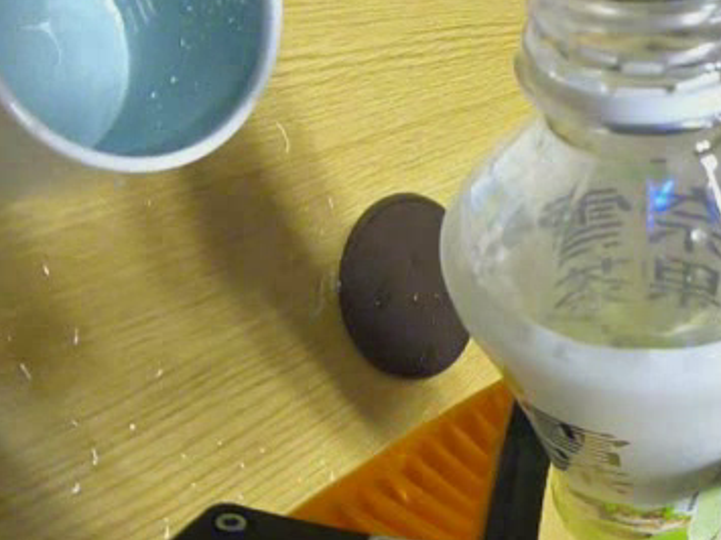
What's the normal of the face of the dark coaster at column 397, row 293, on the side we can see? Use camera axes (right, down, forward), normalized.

(0.66, -0.02, -0.75)

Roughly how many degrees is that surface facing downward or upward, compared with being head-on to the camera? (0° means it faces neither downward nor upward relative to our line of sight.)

0 degrees

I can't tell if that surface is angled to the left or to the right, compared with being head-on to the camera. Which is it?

right

